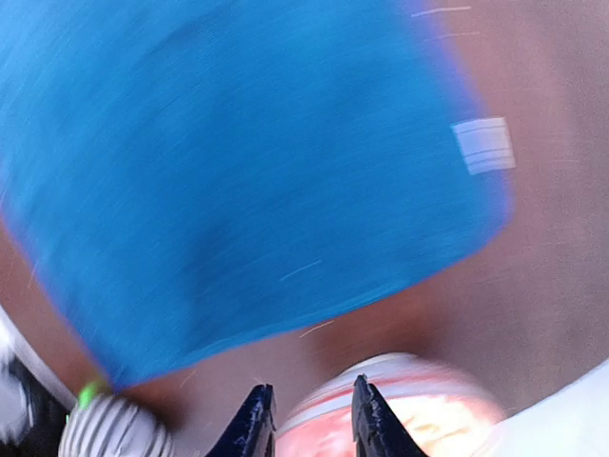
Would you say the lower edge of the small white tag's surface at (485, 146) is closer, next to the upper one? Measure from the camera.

No

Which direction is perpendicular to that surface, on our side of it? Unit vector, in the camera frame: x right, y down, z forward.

(-0.08, 0.37, -0.93)

